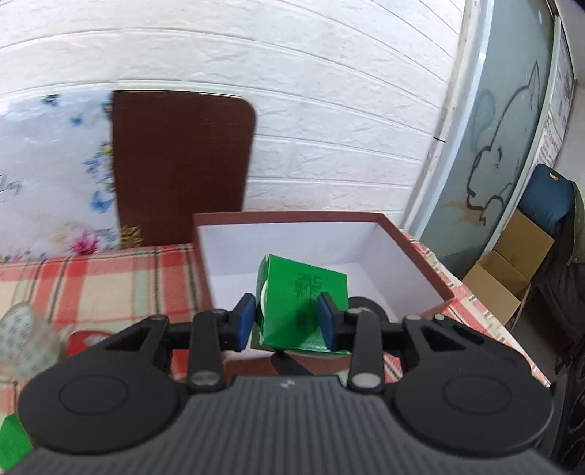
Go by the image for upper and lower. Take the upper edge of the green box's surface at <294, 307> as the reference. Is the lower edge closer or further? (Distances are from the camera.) Closer
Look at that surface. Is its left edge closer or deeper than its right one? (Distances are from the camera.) Closer
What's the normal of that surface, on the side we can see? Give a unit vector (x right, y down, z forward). [0.42, -0.47, -0.78]
